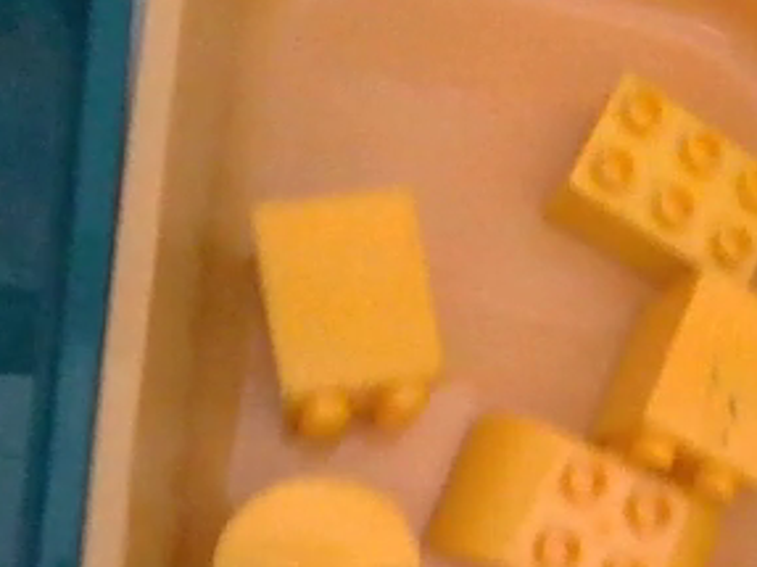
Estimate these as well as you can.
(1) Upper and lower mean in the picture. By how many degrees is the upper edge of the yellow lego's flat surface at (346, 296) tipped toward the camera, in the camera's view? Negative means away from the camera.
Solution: -16
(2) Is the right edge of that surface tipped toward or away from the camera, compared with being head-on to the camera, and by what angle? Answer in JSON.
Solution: {"direction": "away", "degrees": 6}
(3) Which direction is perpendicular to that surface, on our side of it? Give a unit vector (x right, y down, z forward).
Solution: (0.13, -0.28, -0.95)
